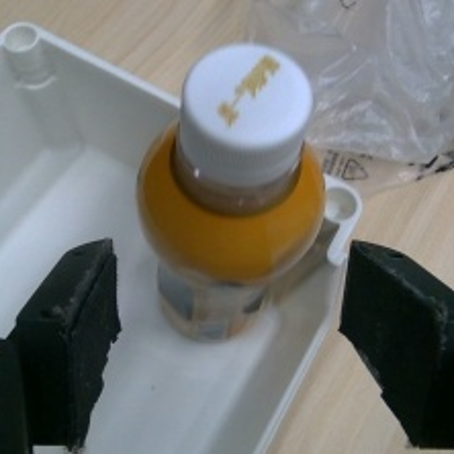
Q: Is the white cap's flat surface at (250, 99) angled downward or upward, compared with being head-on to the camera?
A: upward
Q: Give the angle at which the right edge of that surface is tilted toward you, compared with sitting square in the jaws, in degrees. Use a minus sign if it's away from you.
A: -1
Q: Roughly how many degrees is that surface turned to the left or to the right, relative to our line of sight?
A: 9 degrees to the right
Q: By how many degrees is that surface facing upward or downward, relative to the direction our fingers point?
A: 37 degrees upward
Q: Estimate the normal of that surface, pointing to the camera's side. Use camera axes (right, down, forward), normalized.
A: [0.08, -0.38, -0.92]
